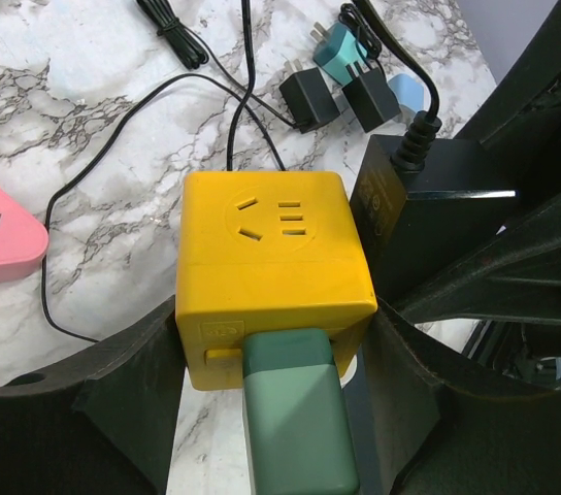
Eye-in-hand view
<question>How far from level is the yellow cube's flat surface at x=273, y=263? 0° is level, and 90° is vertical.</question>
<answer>37°.</answer>
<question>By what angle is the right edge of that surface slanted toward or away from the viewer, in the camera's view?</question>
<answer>Away by 5°.</answer>
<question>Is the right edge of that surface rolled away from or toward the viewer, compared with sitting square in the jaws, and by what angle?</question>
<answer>Away by 6°.</answer>
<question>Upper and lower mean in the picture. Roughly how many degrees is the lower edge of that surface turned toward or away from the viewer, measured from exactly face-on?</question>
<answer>Toward by 37°.</answer>
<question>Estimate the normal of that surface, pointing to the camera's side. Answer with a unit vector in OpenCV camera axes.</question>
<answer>x=0.08, y=-0.64, z=-0.77</answer>
